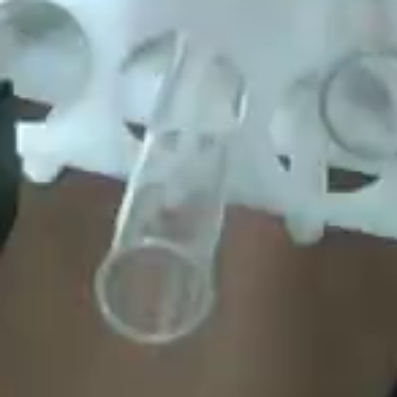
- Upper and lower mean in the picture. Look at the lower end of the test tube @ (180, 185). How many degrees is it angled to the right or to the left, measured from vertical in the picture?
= 14 deg to the left
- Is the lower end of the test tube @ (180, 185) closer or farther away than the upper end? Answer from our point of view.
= closer
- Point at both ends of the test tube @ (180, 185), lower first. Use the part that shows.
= (141, 343) and (215, 42)
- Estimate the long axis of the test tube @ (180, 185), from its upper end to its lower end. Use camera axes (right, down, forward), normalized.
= [-0.13, 0.61, -0.79]
